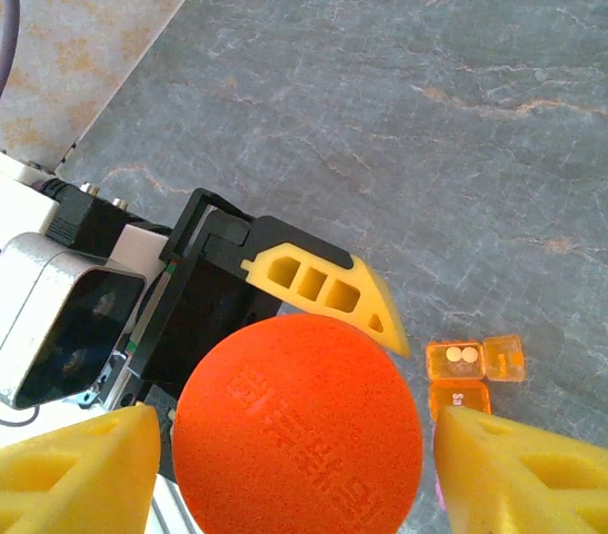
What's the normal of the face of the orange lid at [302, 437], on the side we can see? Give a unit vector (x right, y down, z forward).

[-0.02, -0.18, -0.98]

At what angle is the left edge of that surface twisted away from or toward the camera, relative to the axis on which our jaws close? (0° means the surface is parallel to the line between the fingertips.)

Away from the camera by 2 degrees

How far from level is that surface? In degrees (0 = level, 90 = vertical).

26 degrees

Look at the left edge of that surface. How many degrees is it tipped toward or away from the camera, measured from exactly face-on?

Away from the camera by 2 degrees

